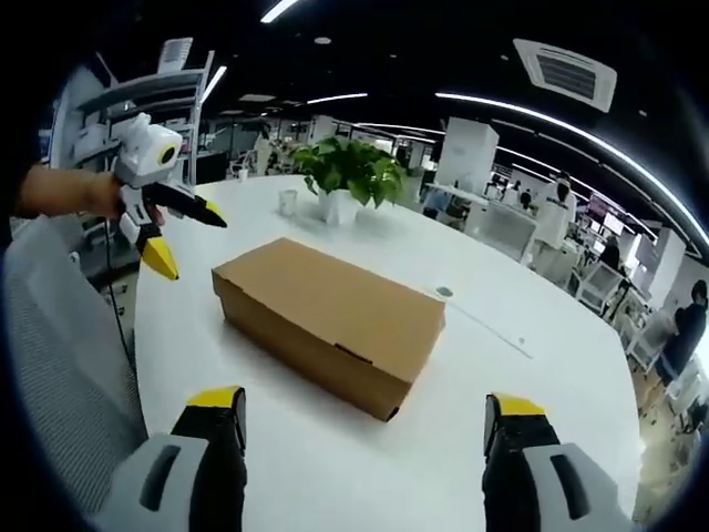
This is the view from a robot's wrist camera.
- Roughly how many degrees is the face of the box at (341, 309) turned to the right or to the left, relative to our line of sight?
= 9 deg to the right
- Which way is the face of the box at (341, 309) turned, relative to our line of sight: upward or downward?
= upward
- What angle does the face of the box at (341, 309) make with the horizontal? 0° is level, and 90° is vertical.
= 1 deg
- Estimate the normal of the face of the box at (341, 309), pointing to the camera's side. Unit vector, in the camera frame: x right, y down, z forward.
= [0.14, -0.87, -0.47]
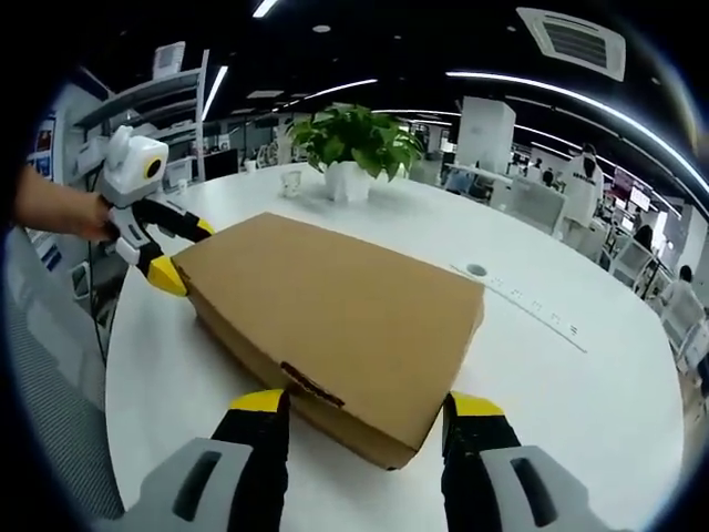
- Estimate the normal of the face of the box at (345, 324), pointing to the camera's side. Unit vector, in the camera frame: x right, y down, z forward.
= [0.01, -0.84, -0.54]
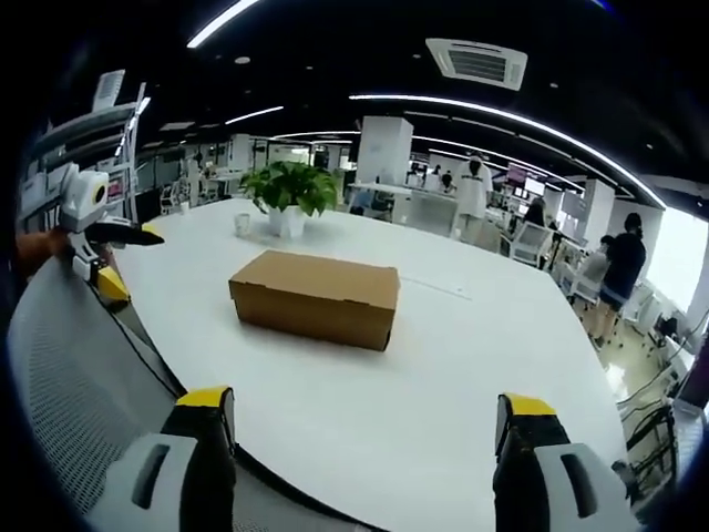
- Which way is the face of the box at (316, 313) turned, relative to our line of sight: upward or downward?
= downward
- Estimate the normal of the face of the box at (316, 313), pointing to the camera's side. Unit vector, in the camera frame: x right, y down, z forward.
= [-0.18, 0.40, -0.90]
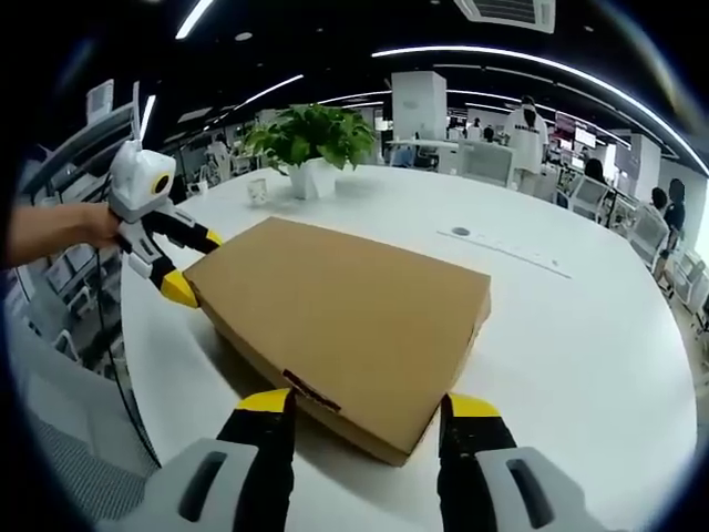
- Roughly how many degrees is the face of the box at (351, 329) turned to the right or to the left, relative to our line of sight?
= 8 deg to the left
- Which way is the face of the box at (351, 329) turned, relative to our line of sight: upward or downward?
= upward
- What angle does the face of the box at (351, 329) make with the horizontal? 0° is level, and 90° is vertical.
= 2 deg
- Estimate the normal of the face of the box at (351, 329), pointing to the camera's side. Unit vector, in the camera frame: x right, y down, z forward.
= [-0.10, -0.82, -0.57]
